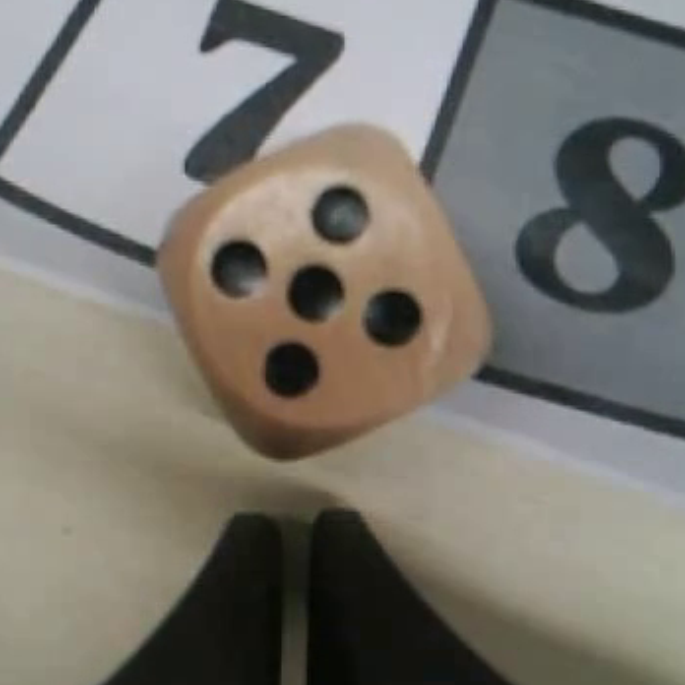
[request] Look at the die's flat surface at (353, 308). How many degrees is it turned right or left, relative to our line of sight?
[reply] 1 deg right
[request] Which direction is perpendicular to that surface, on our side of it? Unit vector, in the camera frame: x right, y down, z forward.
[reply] [0.00, 0.02, -1.00]
